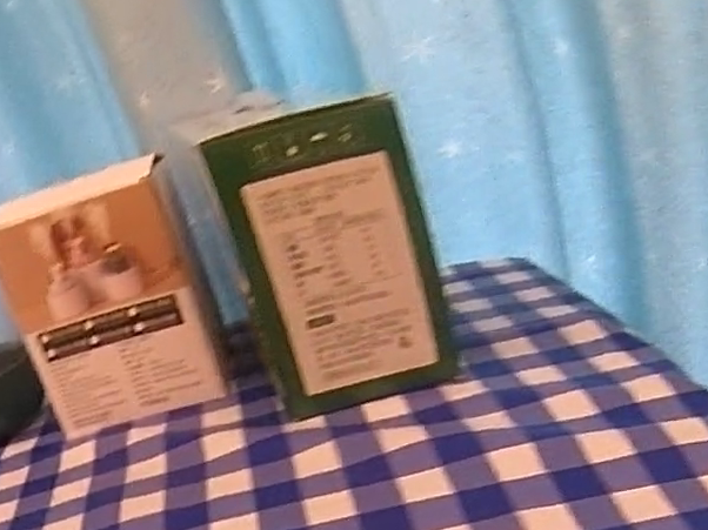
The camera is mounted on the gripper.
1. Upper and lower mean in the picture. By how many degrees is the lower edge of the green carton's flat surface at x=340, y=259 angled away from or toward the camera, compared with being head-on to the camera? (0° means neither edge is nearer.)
12 degrees away
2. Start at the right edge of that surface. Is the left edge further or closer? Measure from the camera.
closer
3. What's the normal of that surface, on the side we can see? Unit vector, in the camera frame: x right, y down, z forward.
[0.23, 0.21, -0.95]
